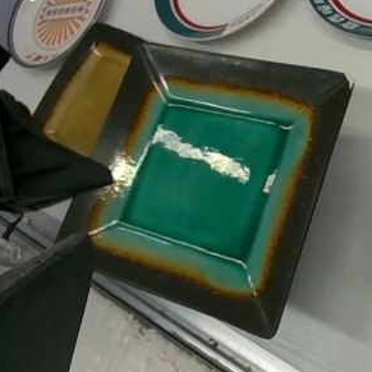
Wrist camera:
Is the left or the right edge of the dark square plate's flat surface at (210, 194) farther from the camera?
the left edge
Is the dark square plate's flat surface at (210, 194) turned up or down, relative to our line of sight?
up
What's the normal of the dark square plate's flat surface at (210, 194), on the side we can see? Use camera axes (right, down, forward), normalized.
[-0.47, -0.25, -0.85]
